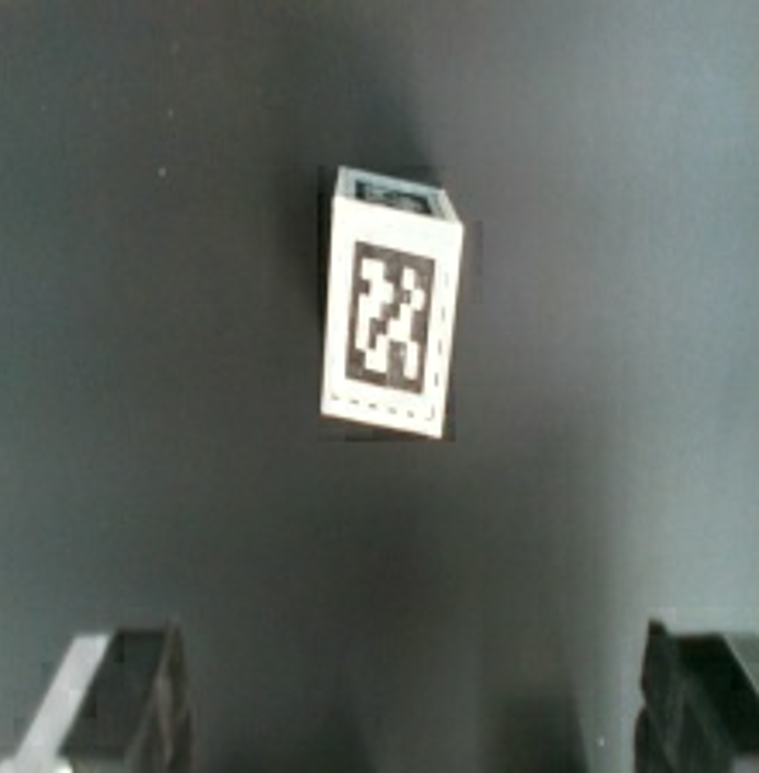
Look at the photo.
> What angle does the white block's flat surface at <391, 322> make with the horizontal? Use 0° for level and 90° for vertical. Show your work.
Normal (right, down, forward): (0.03, 0.32, -0.95)
Up: (0.04, 0.34, -0.94)
Result: 2°
